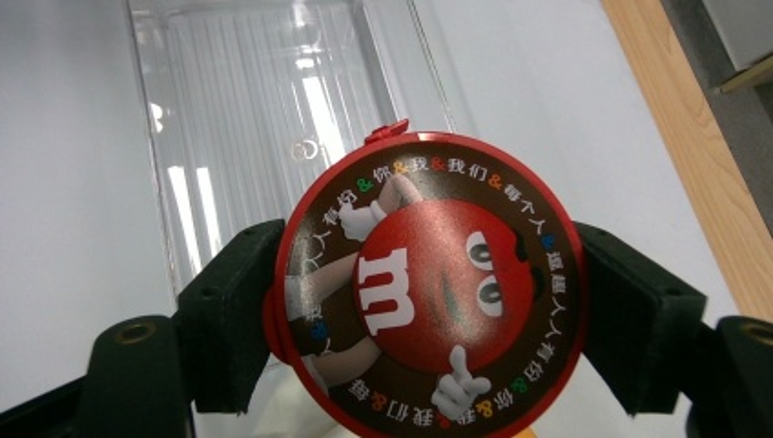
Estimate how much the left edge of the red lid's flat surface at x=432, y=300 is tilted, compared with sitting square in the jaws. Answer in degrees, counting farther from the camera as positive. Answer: -2
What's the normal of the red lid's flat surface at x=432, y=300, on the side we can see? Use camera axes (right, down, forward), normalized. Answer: [0.04, -0.10, -0.99]
